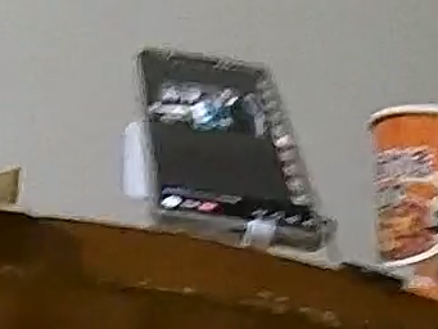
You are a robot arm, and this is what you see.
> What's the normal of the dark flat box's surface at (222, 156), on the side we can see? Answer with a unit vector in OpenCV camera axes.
(0.19, -0.80, -0.56)
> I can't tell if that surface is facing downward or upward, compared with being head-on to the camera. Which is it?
upward
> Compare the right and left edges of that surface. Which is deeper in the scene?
the right edge
